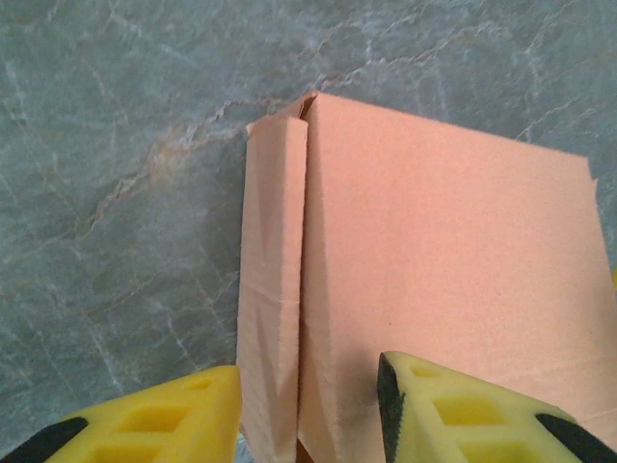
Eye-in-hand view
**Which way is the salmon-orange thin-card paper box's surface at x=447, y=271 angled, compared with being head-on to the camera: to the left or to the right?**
To the right.

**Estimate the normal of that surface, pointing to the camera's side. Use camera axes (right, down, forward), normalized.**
[0.46, -0.13, -0.88]

